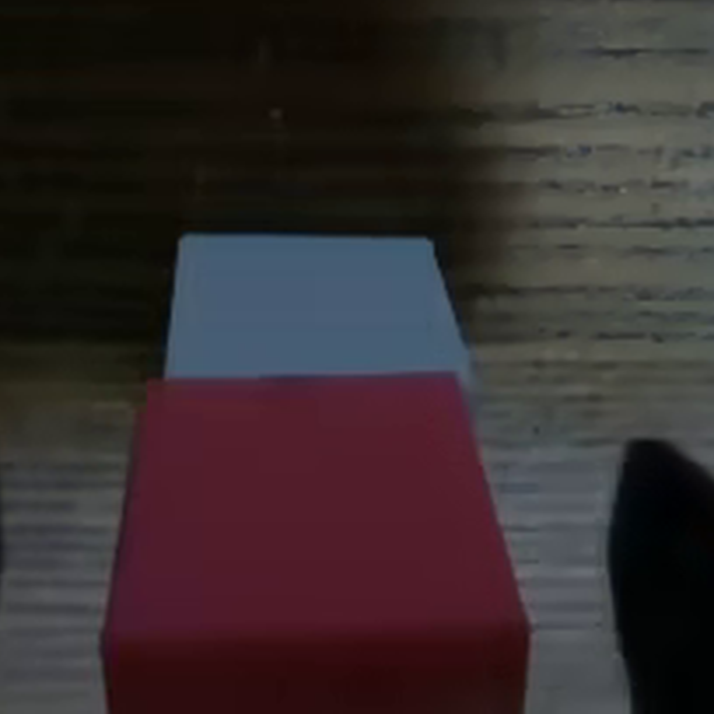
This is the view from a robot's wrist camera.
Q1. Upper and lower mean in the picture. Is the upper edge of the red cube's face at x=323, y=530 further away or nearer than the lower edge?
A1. Further away

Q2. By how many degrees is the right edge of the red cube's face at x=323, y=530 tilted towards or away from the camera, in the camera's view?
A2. Away by 1°

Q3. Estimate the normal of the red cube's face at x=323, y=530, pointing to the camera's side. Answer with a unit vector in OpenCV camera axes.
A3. [0.03, -0.81, -0.59]

